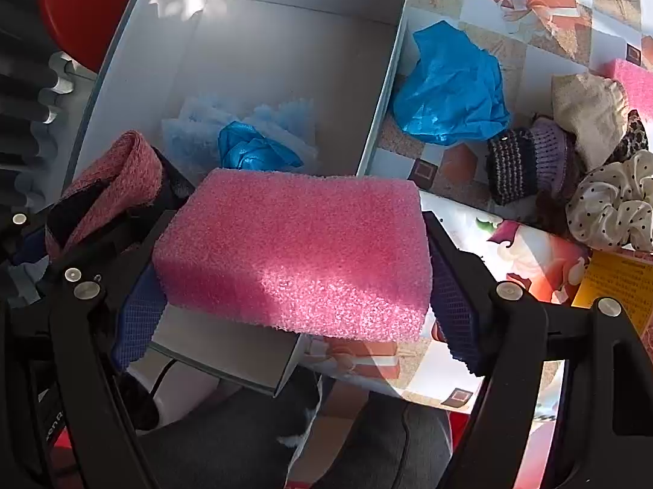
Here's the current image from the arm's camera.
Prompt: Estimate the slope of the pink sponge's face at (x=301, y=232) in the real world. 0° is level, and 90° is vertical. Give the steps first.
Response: Normal (right, down, forward): (0.00, -0.68, -0.73)
Up: (-0.17, 0.16, -0.97)
Result: 53 degrees.

